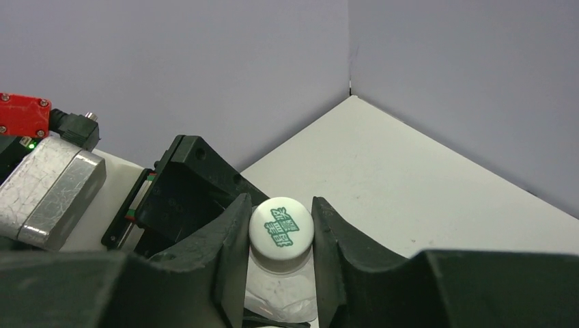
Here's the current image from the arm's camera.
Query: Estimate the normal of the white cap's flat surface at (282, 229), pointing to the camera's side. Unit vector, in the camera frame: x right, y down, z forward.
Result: (-0.01, -0.53, -0.85)
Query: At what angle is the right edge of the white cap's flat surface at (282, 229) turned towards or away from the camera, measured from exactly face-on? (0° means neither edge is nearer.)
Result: towards the camera by 2 degrees
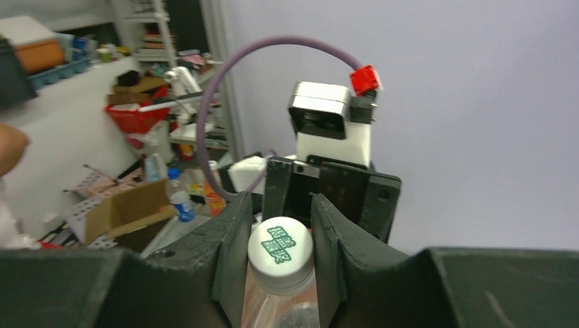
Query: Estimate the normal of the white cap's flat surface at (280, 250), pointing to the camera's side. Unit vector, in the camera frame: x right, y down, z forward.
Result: (-0.06, -0.65, -0.76)
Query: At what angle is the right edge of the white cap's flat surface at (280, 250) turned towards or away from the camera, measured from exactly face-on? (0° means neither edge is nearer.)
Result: towards the camera by 6 degrees
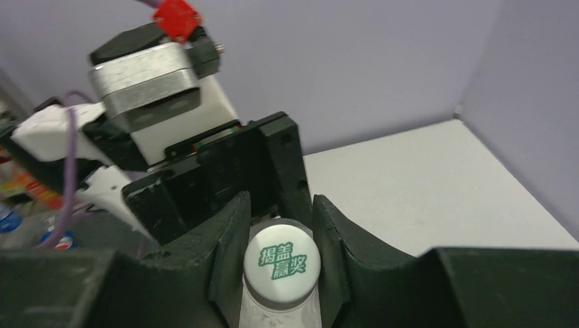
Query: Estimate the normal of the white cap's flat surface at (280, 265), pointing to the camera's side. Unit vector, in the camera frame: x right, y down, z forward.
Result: (0.04, -0.40, -0.91)
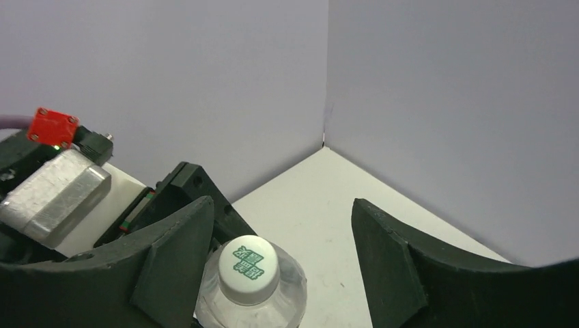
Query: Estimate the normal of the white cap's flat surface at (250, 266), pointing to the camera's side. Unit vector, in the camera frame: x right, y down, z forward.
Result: (0.07, -0.60, -0.80)
